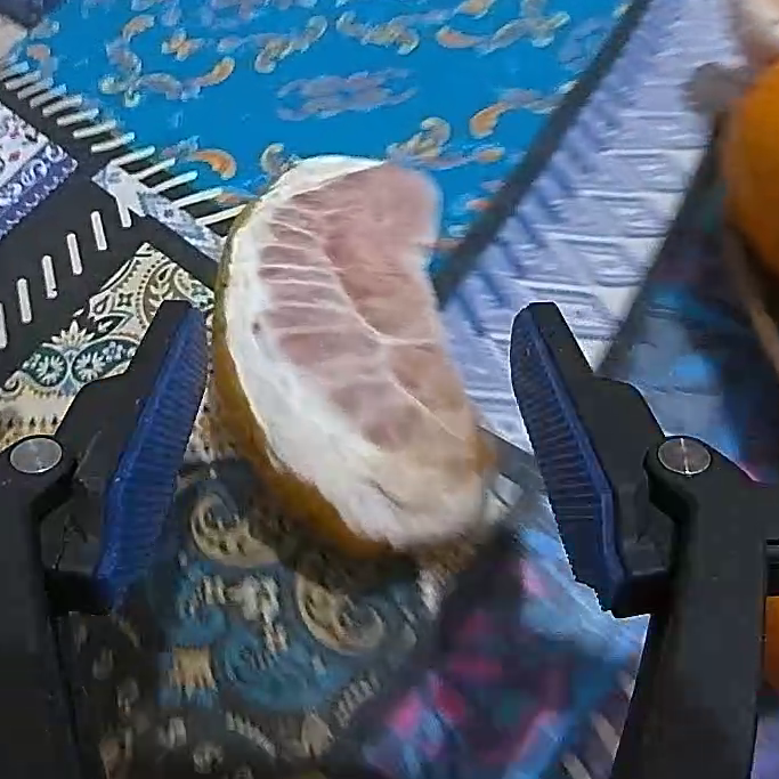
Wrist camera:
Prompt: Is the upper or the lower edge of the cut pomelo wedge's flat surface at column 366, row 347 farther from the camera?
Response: The upper edge

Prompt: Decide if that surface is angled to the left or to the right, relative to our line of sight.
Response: To the right

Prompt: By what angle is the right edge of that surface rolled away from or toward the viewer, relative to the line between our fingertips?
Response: Away from the viewer by 16°

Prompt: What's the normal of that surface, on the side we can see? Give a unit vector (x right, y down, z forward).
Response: [0.31, -0.58, -0.75]

